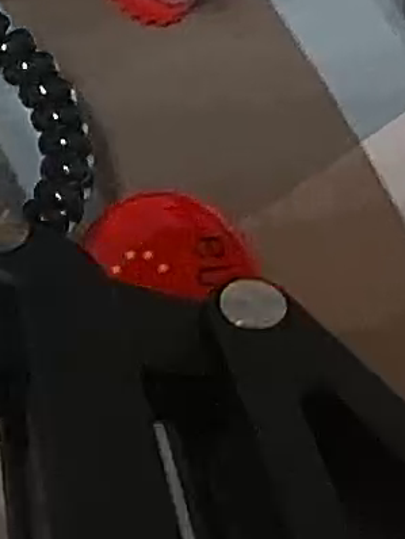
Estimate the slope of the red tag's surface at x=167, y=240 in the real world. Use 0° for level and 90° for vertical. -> 8 degrees
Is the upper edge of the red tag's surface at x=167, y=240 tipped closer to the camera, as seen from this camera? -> No
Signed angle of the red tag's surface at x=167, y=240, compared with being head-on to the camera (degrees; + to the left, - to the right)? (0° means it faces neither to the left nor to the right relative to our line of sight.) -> -23
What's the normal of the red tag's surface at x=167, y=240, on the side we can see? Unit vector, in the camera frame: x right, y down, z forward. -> x=0.40, y=-0.36, z=-0.84
